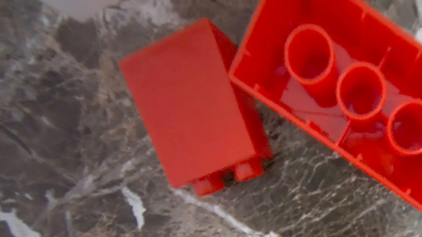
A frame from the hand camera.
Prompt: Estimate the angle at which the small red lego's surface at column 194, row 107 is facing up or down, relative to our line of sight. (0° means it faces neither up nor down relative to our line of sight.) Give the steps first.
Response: Normal (right, down, forward): (-0.53, -0.10, -0.84)
Result: 9° up.

